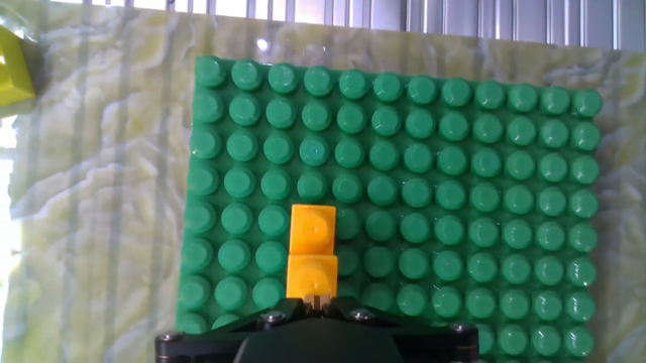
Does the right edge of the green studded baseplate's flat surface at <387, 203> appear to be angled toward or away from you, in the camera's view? Away.
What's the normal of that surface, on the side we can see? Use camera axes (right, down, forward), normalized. (0.11, -0.02, -0.99)
